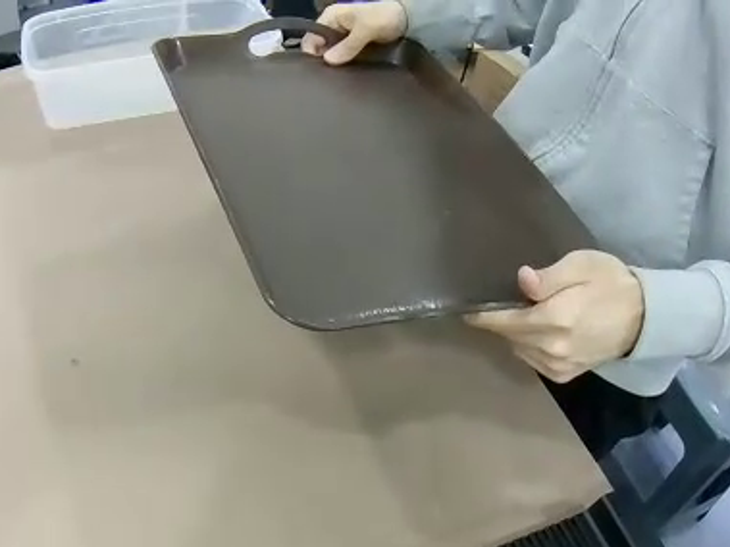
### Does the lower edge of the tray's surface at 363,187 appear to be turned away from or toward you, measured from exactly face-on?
Toward me

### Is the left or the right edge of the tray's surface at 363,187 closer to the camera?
The left edge

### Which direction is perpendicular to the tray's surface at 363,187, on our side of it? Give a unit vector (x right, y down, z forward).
(0.21, -0.71, -0.67)

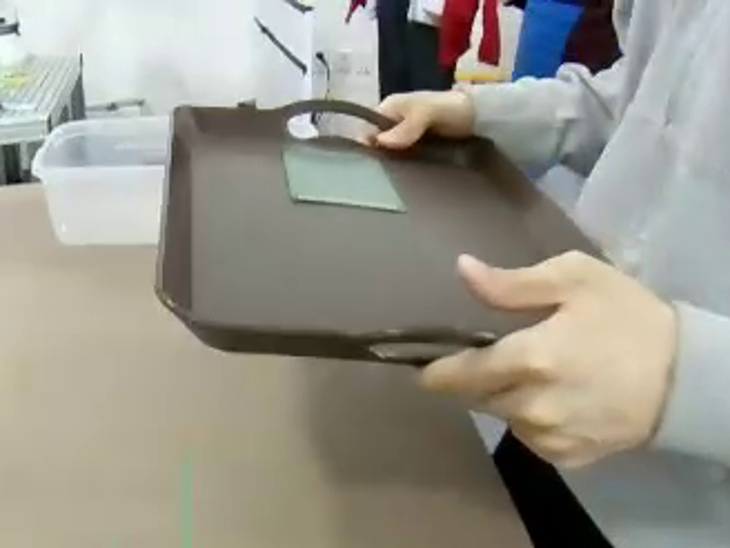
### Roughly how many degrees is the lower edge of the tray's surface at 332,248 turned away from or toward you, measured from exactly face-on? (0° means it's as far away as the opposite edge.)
64 degrees toward me

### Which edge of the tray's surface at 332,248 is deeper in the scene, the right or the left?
The right edge

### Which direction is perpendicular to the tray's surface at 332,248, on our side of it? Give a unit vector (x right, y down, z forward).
(0.17, -0.88, -0.45)

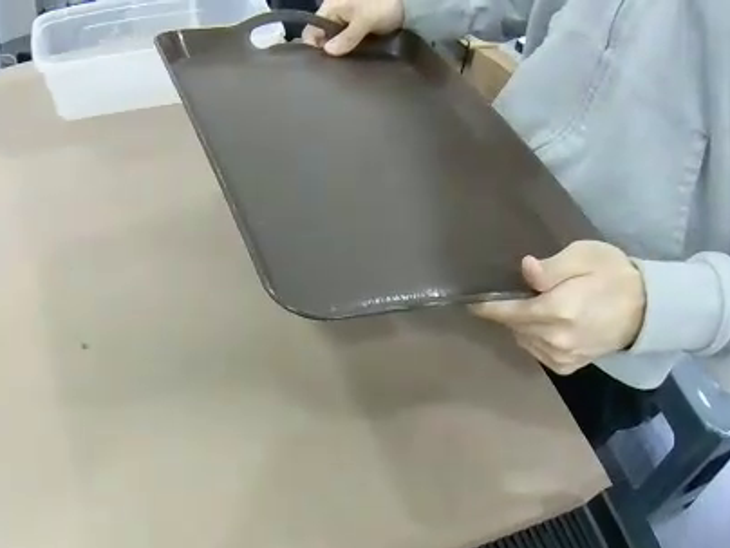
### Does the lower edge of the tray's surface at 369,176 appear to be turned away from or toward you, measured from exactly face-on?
Toward me

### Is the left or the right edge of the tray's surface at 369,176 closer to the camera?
The left edge

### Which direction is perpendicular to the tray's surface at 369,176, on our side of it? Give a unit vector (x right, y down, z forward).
(0.20, -0.72, -0.67)

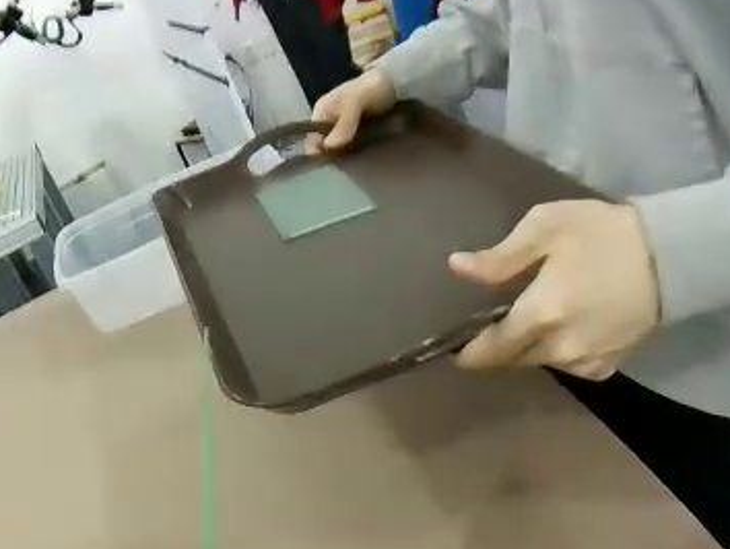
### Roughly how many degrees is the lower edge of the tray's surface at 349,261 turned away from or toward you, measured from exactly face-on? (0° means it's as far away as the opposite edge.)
61 degrees toward me

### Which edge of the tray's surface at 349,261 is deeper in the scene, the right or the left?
The left edge

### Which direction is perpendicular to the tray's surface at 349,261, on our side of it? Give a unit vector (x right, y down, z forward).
(-0.22, -0.84, -0.50)

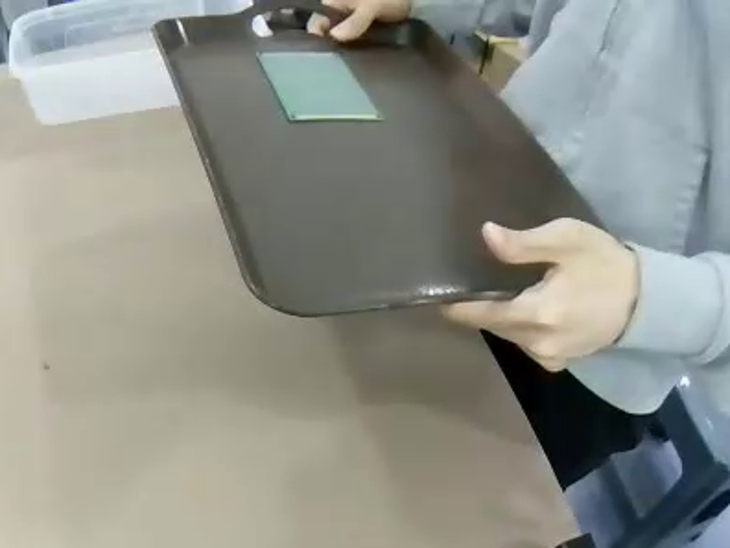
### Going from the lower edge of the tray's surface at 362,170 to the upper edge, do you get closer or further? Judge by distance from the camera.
Further

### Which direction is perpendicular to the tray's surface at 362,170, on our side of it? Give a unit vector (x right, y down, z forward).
(0.17, -0.69, -0.70)

